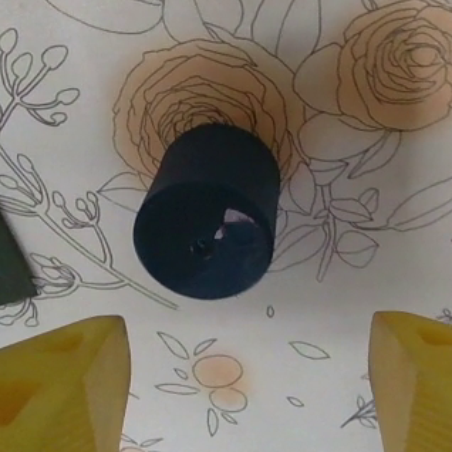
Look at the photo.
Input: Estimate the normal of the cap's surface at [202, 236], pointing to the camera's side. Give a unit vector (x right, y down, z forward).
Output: (-0.13, 0.52, -0.84)
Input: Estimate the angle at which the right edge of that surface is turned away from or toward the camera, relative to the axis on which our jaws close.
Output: 6 degrees toward the camera
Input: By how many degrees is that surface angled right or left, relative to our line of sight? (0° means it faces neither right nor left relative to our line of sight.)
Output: 11 degrees left
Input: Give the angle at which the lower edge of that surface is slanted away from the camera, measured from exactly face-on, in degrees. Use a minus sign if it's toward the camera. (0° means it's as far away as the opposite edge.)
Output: 33
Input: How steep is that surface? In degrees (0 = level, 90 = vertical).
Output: 1 degree
